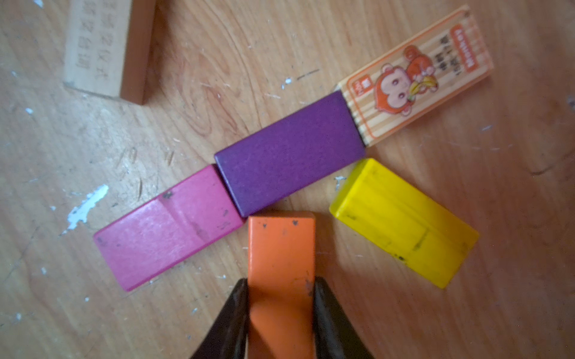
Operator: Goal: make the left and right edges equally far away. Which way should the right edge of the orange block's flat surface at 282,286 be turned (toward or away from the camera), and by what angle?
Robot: Turn it 1° toward the camera.
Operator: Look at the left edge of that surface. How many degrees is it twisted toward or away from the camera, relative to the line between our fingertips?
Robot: 1° toward.
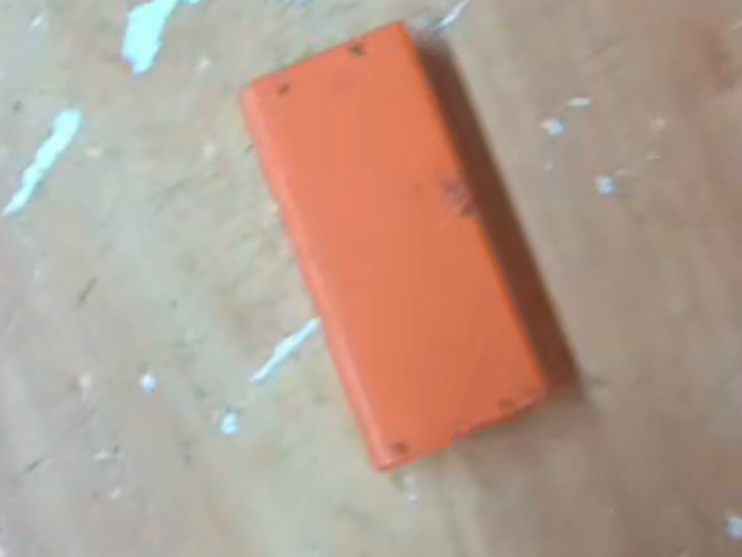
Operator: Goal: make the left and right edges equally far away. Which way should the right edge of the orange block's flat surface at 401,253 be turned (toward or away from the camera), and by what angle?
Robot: Turn it 2° toward the camera.
